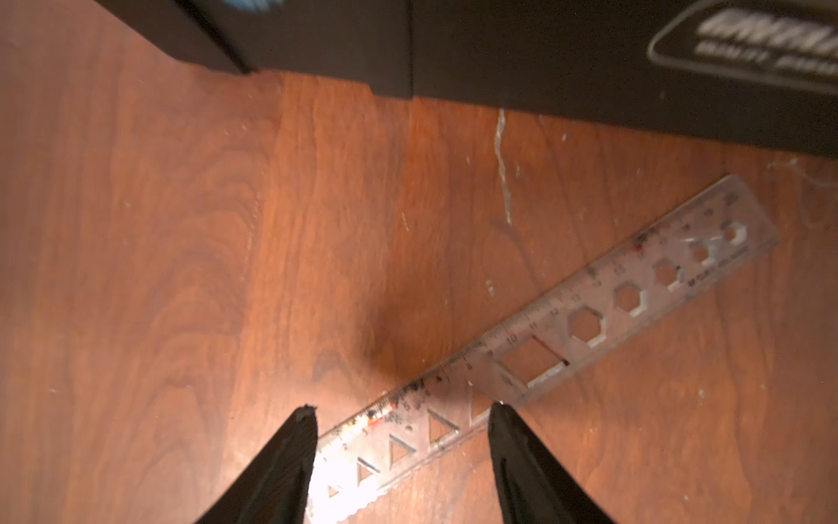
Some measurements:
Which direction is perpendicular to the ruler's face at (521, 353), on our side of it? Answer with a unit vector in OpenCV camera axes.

[0.00, -0.01, -1.00]

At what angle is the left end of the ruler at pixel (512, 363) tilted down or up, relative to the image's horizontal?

Down by 32 degrees

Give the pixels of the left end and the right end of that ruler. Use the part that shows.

(301, 495) and (769, 201)

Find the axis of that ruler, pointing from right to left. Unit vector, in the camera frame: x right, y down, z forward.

[-0.86, 0.51, -0.01]

